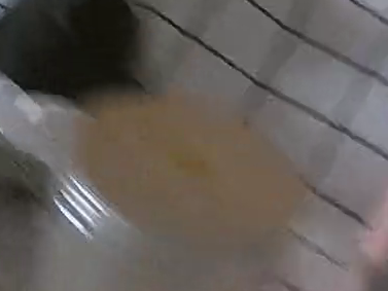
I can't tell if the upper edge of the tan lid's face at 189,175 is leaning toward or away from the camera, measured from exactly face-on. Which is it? away
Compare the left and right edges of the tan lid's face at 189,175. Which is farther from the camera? right
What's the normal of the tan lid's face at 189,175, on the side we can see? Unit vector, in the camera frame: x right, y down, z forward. x=0.26, y=-0.80, z=-0.54
